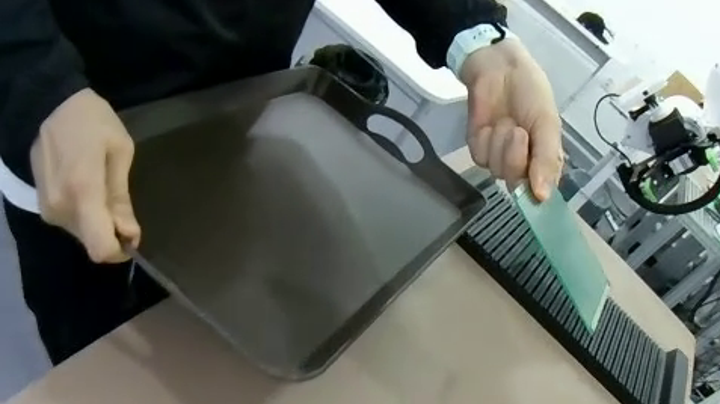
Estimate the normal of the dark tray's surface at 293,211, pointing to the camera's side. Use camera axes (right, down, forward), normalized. [0.47, -0.68, -0.56]
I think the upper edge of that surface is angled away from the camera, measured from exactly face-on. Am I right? Yes.
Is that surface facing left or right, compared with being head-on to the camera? Right.
